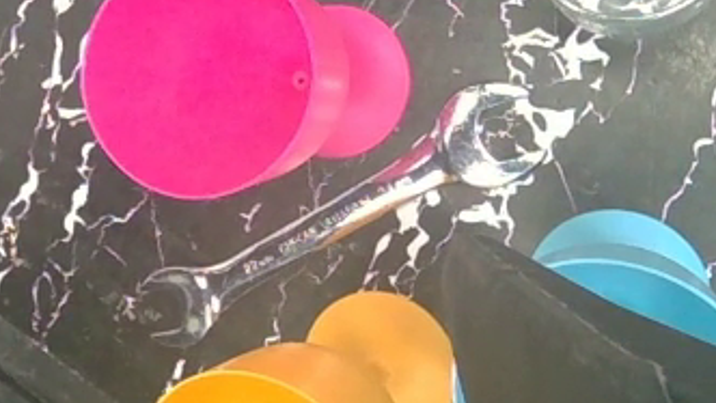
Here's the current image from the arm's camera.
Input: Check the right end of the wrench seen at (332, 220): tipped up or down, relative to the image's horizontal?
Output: up
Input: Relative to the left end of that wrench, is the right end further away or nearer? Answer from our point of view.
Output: nearer
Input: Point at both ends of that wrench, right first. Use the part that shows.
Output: (534, 105) and (136, 330)
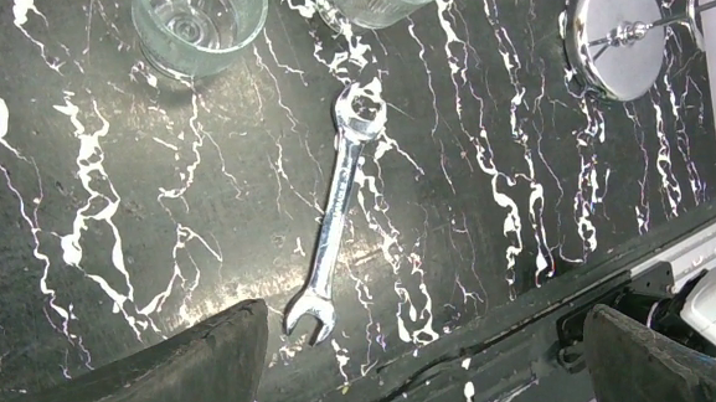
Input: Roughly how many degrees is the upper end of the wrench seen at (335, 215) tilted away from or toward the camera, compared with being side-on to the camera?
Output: away by 2°
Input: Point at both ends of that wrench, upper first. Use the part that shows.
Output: (364, 85) and (306, 343)
